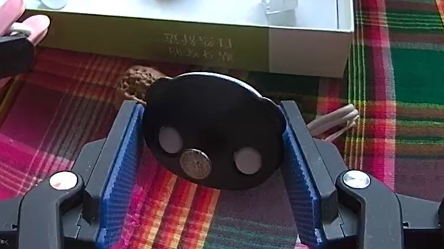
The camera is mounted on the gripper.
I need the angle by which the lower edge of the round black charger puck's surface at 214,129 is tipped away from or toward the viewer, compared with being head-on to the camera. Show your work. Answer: Normal (right, down, forward): x=-0.28, y=0.41, z=-0.87
Result: 26 deg away
